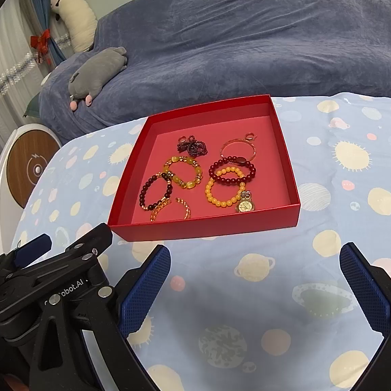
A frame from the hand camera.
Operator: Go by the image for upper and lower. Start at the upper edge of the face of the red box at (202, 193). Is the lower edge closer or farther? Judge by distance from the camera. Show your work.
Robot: Normal (right, down, forward): (-0.31, -0.57, -0.76)
Result: closer
